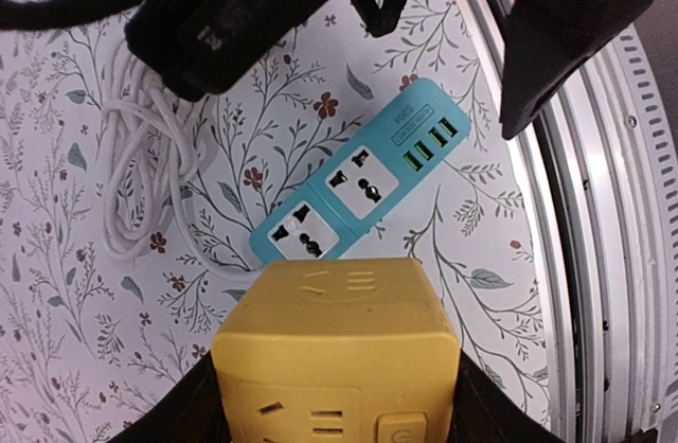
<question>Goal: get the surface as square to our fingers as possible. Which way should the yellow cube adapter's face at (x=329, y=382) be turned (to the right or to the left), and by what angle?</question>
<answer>Turn it 3° right</answer>
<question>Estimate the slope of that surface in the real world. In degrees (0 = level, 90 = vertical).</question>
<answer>6°</answer>
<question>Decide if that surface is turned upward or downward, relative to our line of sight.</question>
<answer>Down</answer>
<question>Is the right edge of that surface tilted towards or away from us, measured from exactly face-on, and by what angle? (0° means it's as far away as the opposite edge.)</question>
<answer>5° towards</answer>
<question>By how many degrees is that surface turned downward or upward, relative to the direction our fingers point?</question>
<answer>22° up</answer>
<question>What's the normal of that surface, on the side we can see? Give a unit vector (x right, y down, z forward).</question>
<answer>[-0.05, 0.15, -0.99]</answer>
